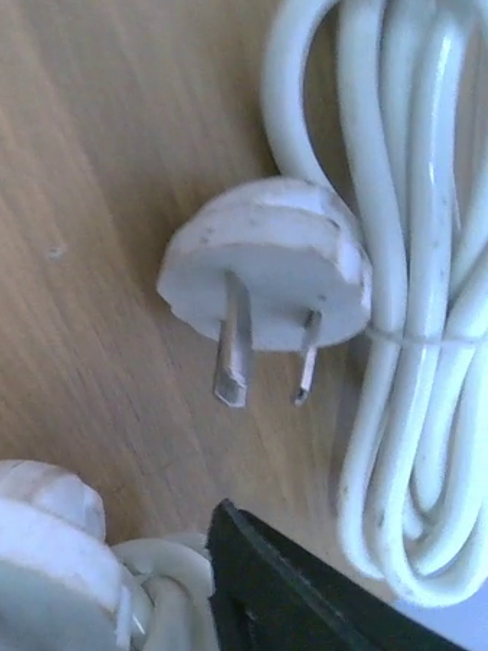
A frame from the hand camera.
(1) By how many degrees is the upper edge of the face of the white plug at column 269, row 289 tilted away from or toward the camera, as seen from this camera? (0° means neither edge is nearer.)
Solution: Toward the camera by 54 deg
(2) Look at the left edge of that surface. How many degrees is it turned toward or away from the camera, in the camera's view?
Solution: Away from the camera by 10 deg
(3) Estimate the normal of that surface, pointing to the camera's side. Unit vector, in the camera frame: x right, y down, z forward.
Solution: x=-0.13, y=0.84, z=-0.53
